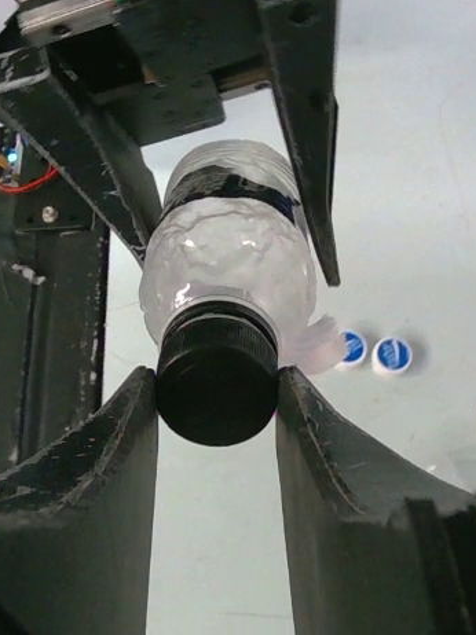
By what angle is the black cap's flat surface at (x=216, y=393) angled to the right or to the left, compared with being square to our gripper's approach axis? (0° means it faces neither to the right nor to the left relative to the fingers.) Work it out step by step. Normal (right, down, forward): [0.09, 0.39, -0.92]
Fingers: [-0.02, -0.79, 0.62]
Result: 4° to the right
